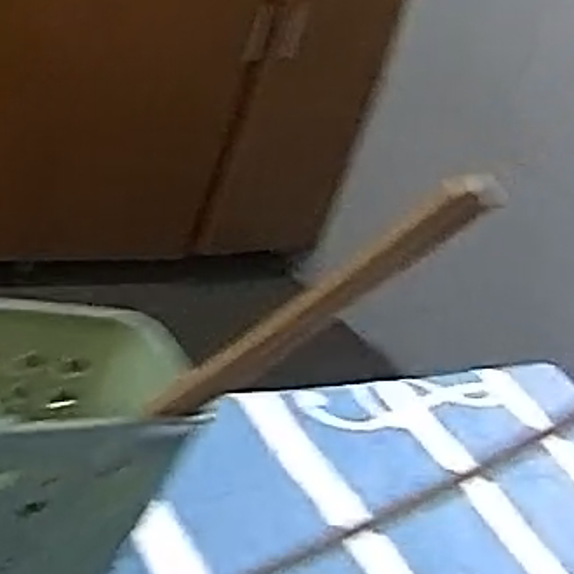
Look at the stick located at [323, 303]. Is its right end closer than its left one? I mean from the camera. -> yes
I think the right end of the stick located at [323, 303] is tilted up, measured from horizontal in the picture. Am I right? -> yes
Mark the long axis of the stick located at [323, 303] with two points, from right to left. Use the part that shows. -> [495, 177] and [144, 420]
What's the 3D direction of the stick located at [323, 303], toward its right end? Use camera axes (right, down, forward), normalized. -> x=0.81, y=-0.53, z=-0.26
